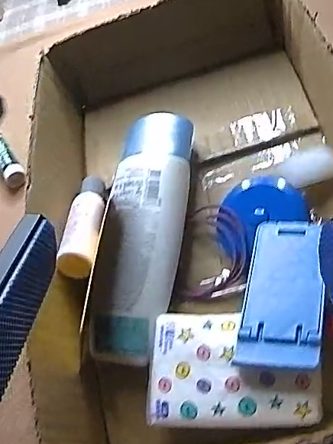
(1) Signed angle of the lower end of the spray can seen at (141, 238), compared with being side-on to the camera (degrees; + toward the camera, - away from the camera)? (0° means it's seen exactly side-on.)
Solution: 19
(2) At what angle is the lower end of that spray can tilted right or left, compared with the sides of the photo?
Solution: Left by 10 degrees
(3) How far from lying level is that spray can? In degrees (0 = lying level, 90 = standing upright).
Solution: 3 degrees
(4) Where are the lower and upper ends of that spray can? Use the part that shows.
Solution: (118, 363) and (164, 111)
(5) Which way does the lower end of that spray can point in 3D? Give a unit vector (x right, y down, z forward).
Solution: x=-0.15, y=0.93, z=-0.34
